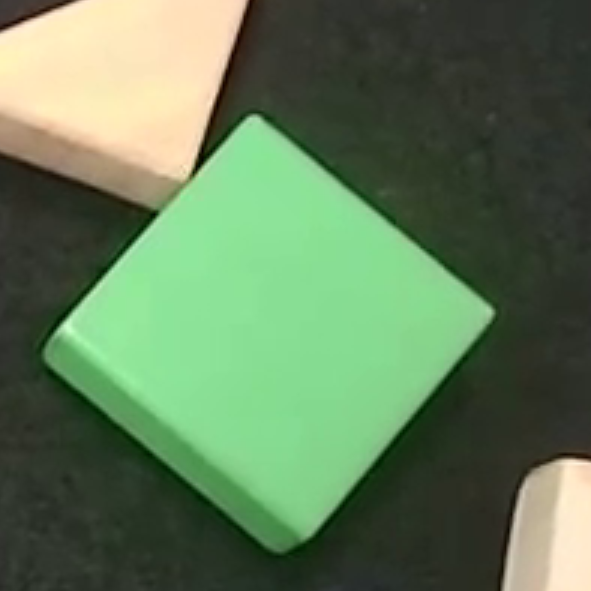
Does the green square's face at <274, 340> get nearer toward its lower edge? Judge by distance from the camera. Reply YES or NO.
YES
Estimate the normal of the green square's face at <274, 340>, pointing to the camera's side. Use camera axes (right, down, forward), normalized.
(0.37, -0.37, -0.85)
